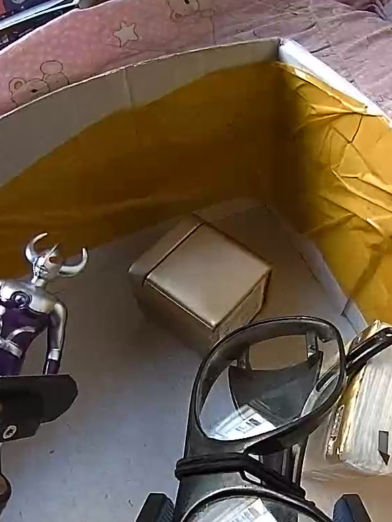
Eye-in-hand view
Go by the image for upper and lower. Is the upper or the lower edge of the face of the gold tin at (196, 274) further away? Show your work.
Normal (right, down, forward): (-0.07, -0.53, -0.84)
Result: The upper edge.
